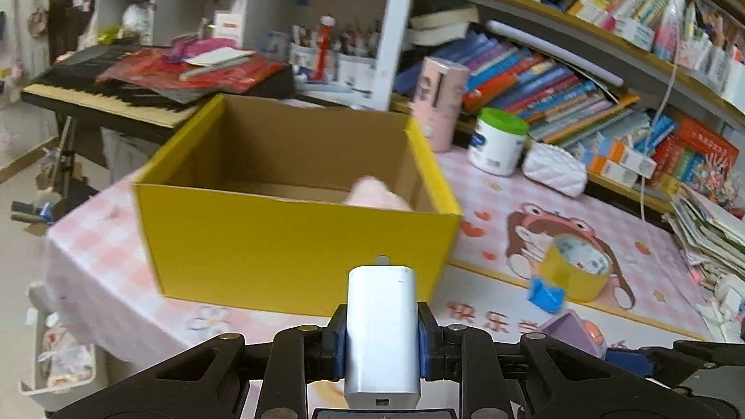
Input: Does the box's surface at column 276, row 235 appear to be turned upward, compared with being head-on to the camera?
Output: Nope.
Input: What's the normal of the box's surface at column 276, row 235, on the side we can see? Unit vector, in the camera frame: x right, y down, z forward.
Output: [0.05, 0.56, -0.83]
